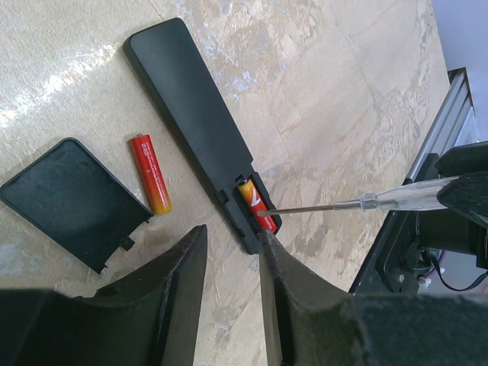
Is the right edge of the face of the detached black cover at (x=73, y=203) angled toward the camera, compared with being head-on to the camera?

no

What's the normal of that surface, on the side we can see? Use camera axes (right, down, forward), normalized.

x=0.64, y=0.03, z=-0.77

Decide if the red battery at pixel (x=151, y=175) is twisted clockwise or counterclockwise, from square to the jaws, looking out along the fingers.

counterclockwise

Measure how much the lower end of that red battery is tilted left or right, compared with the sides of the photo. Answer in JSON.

{"direction": "right", "degrees": 18}

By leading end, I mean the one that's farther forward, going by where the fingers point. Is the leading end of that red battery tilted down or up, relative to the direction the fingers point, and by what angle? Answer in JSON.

{"direction": "up", "degrees": 55}

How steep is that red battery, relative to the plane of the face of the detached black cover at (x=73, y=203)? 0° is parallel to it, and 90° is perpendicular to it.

2°

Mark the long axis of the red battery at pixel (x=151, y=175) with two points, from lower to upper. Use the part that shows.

(x=163, y=214) and (x=138, y=135)

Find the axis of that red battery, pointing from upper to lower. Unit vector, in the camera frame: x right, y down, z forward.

x=0.25, y=0.95, z=0.21

